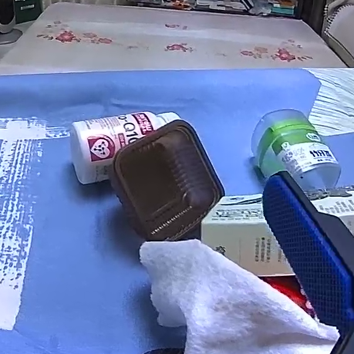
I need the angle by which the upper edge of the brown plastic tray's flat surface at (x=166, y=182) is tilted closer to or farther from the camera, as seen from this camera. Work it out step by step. Normal (right, down, forward): (0.52, -0.17, -0.84)
Result: Farther by 10°.
